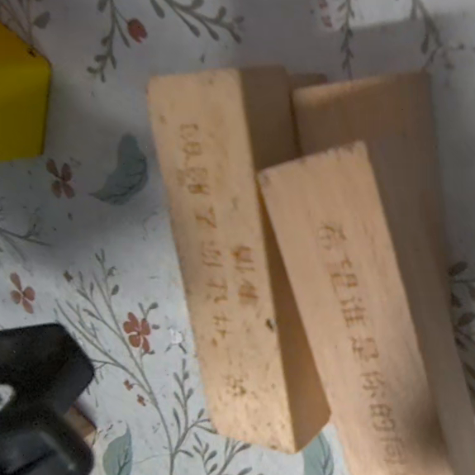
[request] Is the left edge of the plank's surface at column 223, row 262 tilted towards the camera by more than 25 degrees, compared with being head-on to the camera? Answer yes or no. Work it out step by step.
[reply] Normal (right, down, forward): (-0.66, 0.27, -0.70)
Result: No.
